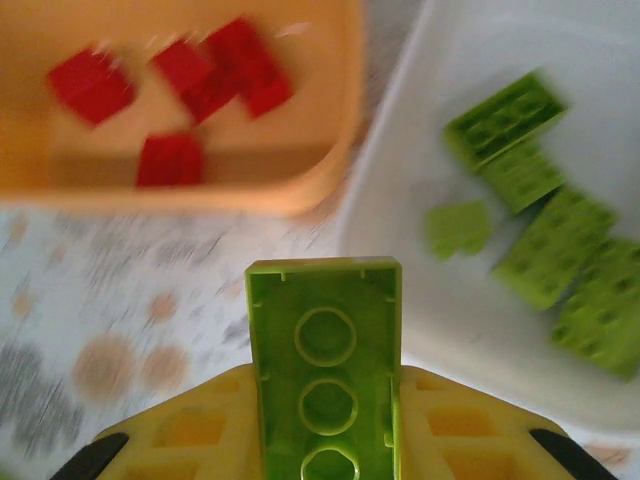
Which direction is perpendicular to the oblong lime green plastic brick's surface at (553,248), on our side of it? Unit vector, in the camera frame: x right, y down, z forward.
x=-0.14, y=-0.22, z=-0.96

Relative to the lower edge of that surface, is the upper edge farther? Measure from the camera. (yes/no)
Yes

